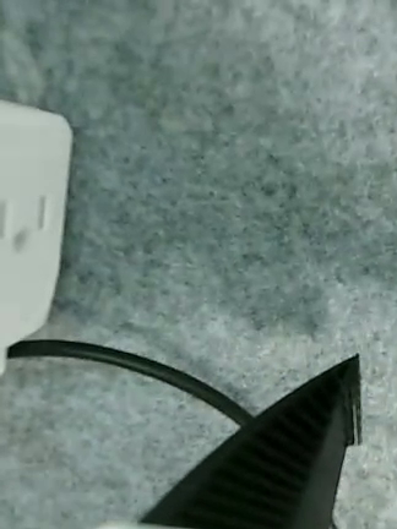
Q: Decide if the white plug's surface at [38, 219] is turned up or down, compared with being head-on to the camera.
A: down
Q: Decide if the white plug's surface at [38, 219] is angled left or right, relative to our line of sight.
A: right
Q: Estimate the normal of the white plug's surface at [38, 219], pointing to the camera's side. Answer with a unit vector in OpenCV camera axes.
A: x=0.93, y=0.26, z=-0.28
